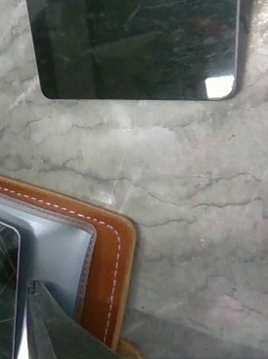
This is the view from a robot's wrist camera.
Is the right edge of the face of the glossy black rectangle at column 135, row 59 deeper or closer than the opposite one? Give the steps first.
Normal (right, down, forward): x=-0.50, y=0.34, z=-0.79
Result: Closer
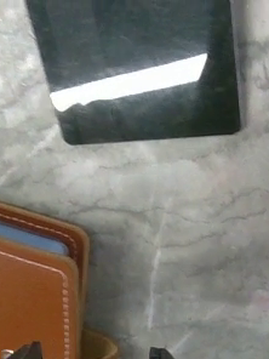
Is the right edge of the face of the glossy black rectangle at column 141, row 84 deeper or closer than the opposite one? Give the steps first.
Normal (right, down, forward): x=-0.35, y=0.42, z=-0.84
Result: Closer
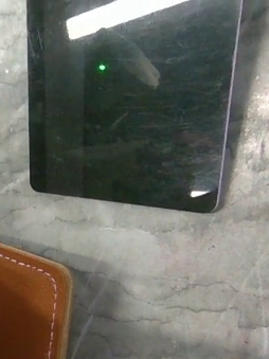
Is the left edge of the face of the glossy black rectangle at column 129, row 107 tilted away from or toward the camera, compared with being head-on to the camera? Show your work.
Normal (right, down, forward): x=-0.47, y=0.12, z=-0.88
Result: Away
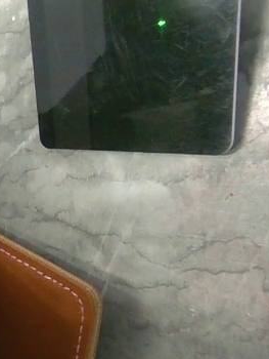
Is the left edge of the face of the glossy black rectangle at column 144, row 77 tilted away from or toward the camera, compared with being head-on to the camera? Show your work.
Normal (right, down, forward): x=-0.60, y=0.16, z=-0.78
Result: Away
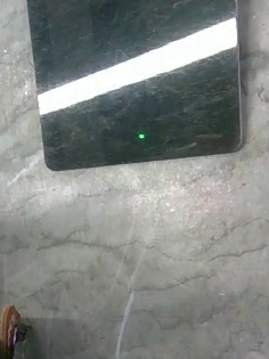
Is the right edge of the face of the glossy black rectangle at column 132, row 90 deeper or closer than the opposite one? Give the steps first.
Normal (right, down, forward): x=-0.40, y=0.06, z=-0.92
Result: Closer
